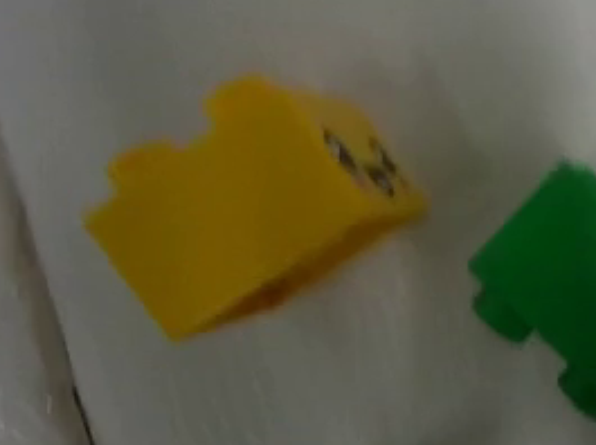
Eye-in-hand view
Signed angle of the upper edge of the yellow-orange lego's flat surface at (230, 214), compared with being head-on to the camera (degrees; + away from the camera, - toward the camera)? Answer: 0
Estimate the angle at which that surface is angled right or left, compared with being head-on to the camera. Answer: 21 degrees left
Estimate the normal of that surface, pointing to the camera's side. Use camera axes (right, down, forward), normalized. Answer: x=-0.29, y=0.00, z=-0.96
